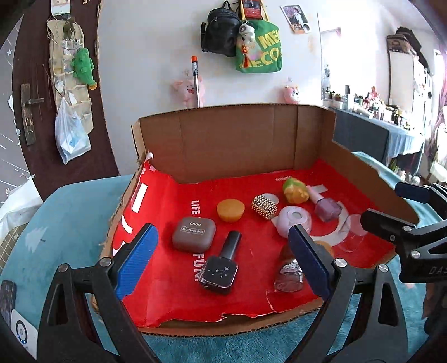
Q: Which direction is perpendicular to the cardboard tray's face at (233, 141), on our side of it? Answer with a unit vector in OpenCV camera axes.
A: (0.14, 0.52, -0.84)
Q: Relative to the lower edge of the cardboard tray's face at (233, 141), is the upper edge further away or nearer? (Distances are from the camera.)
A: Nearer.
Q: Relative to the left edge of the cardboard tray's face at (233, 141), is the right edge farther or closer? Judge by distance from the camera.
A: Farther.
